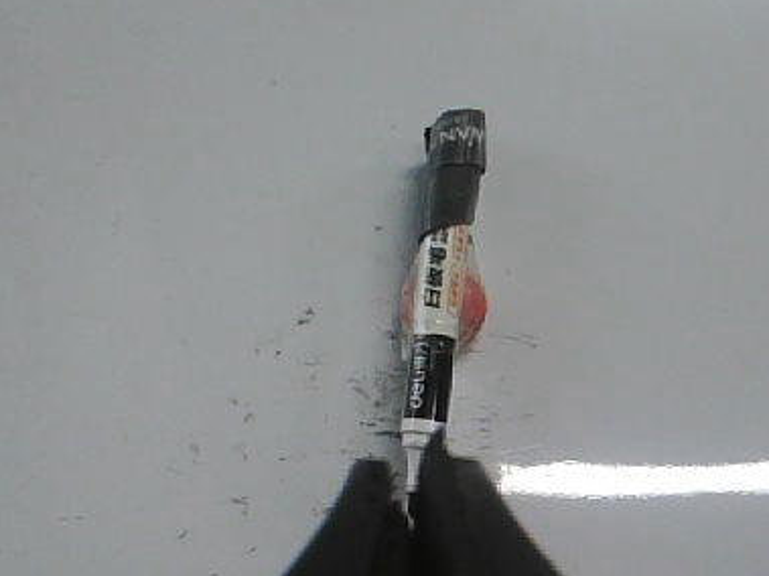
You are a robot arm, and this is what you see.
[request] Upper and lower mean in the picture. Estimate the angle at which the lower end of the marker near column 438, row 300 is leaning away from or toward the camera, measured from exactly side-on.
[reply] 7° toward
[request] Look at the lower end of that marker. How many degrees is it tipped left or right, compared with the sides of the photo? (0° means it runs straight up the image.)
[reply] 6° left
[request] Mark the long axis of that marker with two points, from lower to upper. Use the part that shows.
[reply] column 417, row 492 and column 460, row 108
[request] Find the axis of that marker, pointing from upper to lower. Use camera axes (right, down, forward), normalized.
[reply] x=-0.12, y=0.99, z=-0.12
